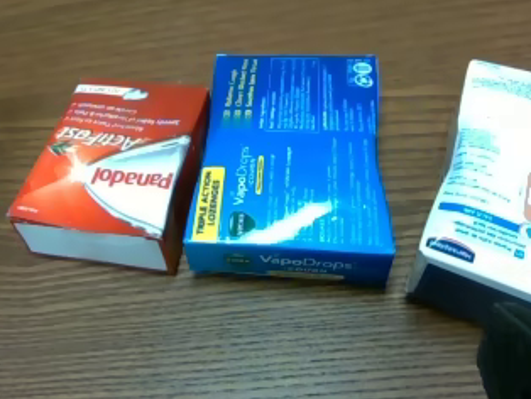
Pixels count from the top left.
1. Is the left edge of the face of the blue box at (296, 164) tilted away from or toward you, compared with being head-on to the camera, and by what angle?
3 deg toward me.
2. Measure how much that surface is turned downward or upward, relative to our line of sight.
36 deg upward.
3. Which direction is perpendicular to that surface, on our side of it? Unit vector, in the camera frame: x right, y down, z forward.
x=0.00, y=-0.54, z=-0.84
